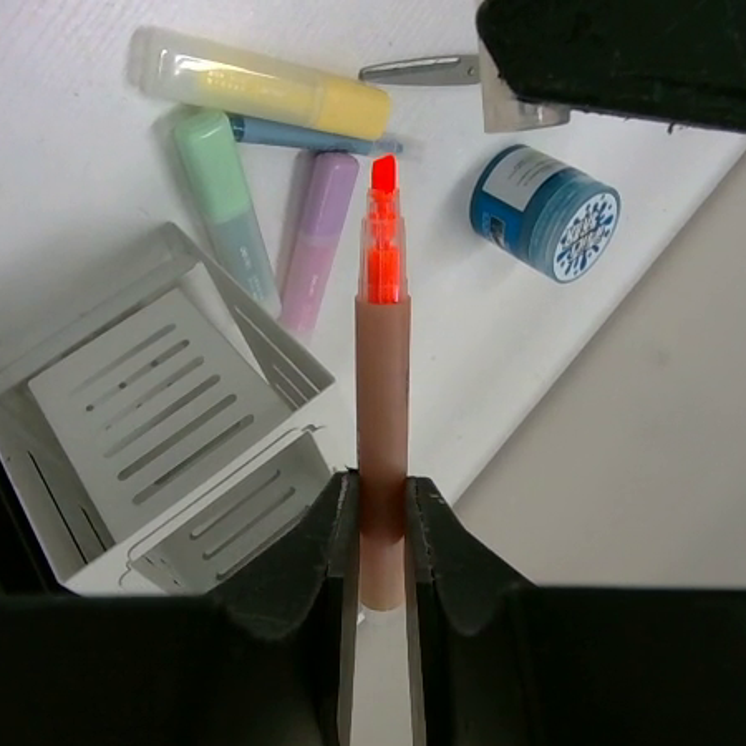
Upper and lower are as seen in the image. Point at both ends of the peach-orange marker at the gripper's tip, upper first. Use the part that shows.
column 381, row 156 and column 383, row 609
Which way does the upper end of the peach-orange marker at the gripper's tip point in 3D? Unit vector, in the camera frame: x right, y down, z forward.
x=-0.01, y=-0.95, z=-0.33
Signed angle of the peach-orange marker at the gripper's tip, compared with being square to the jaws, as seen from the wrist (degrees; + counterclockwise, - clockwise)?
0
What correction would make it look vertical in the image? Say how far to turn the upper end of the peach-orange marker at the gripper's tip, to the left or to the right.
0 degrees
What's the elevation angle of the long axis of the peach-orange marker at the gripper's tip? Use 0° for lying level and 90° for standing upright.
20 degrees
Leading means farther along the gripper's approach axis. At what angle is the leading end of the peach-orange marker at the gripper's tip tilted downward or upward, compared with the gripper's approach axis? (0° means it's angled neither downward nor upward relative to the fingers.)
up by 62 degrees
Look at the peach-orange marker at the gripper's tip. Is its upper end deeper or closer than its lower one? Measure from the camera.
closer
